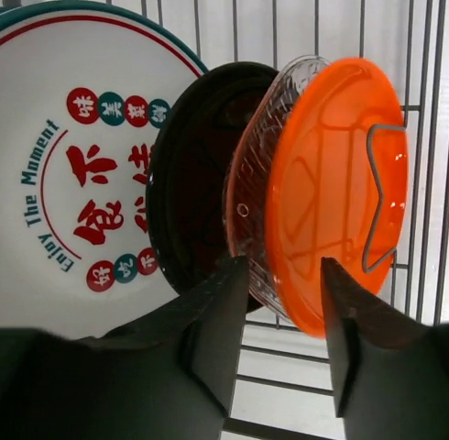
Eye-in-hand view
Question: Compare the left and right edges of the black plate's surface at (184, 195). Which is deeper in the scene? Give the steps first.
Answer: Normal (right, down, forward): [0.74, 0.13, -0.66]
Result: Right.

